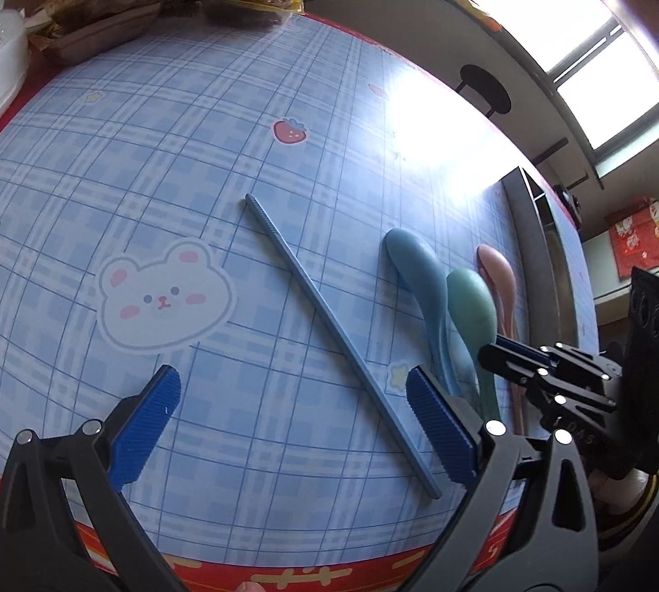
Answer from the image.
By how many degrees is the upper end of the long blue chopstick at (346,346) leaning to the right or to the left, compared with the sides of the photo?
32 deg left
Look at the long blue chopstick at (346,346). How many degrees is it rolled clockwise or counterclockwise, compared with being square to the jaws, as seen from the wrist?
34 deg CCW
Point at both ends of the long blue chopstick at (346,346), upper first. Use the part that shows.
(247,193) and (438,498)
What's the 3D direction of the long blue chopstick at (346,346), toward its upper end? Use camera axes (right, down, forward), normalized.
(-0.54, -0.84, -0.01)
